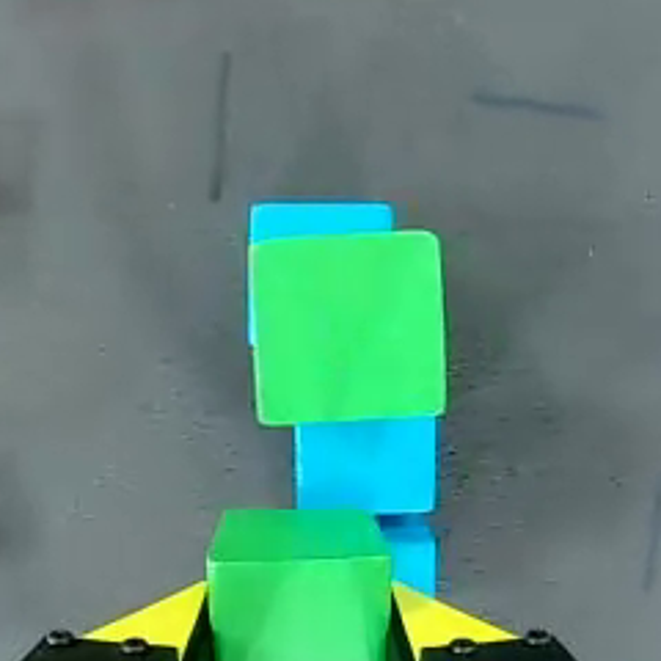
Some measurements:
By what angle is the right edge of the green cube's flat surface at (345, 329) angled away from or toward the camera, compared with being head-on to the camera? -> 1 degree toward the camera
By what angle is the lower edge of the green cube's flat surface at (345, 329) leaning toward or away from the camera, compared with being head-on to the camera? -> 3 degrees away from the camera
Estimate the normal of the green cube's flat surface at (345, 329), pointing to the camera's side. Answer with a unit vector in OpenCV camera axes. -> (-0.04, 0.06, -1.00)
